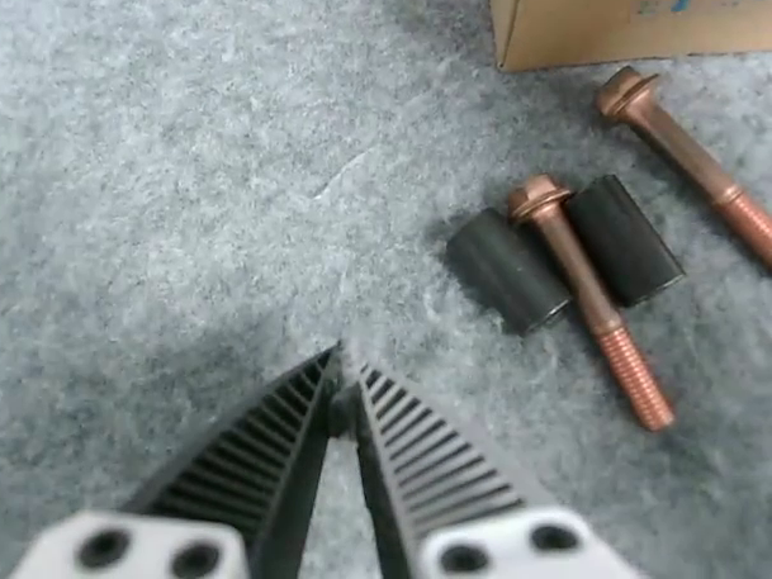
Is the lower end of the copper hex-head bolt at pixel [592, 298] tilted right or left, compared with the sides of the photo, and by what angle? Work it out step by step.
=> Ends: lower [663, 428]; upper [528, 179]
Result: Right by 29°.
